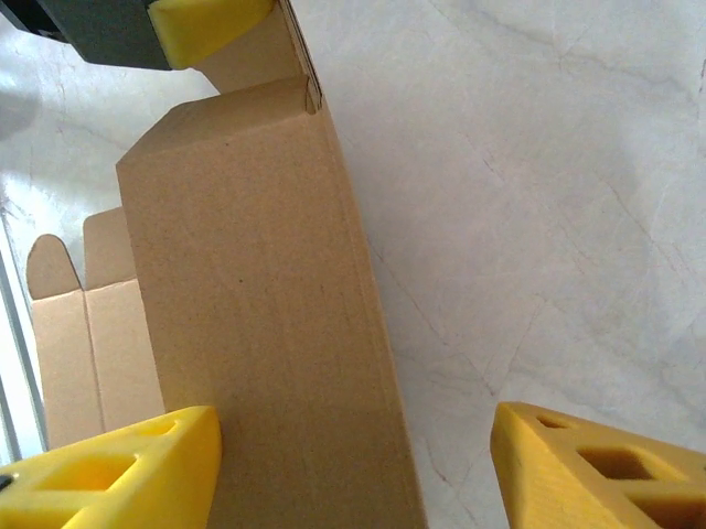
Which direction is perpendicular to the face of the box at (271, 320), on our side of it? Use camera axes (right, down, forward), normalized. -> [-0.09, 0.00, -1.00]
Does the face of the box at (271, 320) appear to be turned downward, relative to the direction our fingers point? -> no
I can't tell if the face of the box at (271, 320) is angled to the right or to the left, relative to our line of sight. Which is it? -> left
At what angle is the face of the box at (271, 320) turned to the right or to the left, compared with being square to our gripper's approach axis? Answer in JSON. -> {"direction": "left", "degrees": 6}
